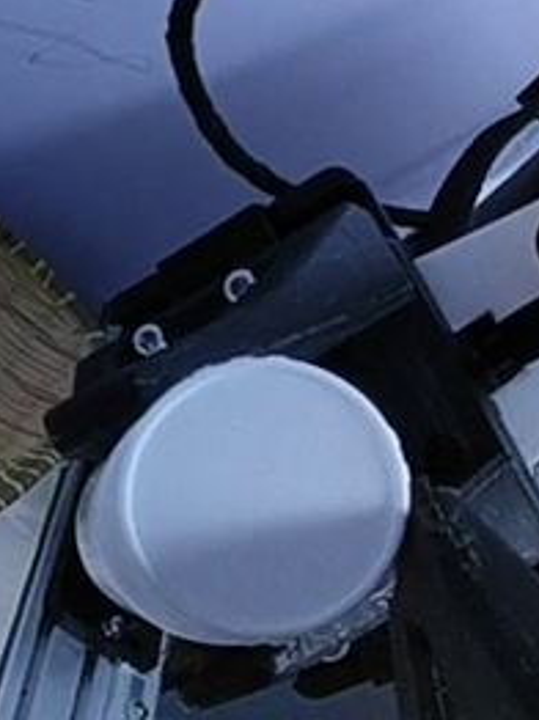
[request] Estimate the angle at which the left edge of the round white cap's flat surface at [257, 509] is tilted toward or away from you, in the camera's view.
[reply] 5 deg toward me.
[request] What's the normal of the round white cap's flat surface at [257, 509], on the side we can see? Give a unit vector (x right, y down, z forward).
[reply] [0.09, -0.26, -0.96]
